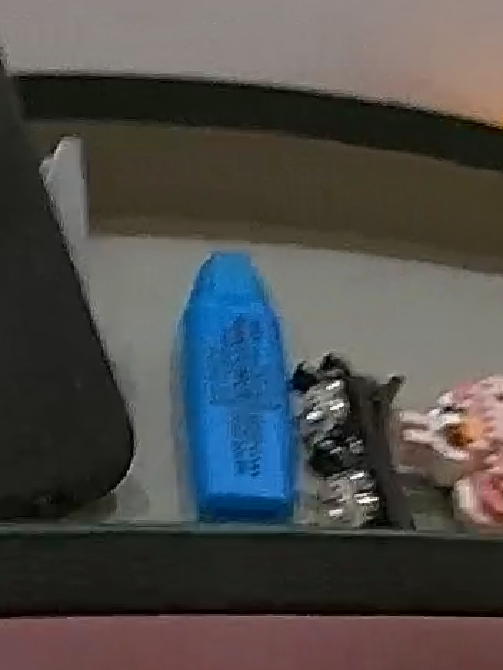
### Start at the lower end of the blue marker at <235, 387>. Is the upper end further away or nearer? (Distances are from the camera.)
further away

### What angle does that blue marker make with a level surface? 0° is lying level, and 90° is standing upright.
5°

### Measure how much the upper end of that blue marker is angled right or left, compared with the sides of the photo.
left by 3°

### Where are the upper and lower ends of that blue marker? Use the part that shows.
<227, 251> and <240, 525>

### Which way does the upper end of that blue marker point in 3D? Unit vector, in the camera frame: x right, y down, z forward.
x=-0.04, y=-0.58, z=0.82

